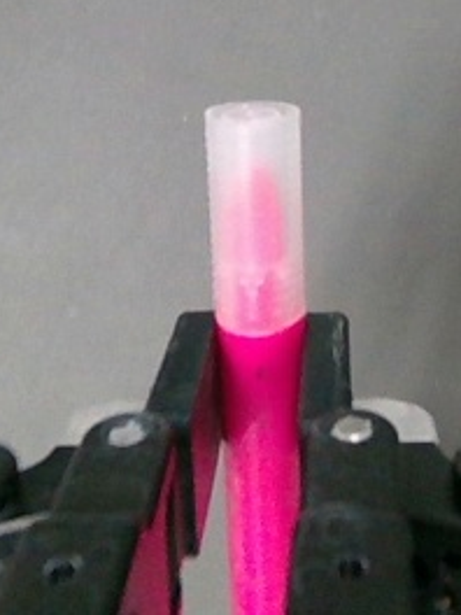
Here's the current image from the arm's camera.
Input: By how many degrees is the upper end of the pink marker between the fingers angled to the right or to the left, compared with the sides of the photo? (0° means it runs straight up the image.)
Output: to the left by 1°
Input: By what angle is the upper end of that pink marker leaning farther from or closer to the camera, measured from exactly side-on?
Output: closer to the camera by 27°
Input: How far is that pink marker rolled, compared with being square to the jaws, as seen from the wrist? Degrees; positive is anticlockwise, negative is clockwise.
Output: 0
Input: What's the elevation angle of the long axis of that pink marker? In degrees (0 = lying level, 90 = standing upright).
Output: 19°
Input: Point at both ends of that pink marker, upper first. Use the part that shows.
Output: <252, 103> and <265, 614>
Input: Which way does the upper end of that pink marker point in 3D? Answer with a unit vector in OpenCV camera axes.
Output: (-0.04, -0.92, -0.39)
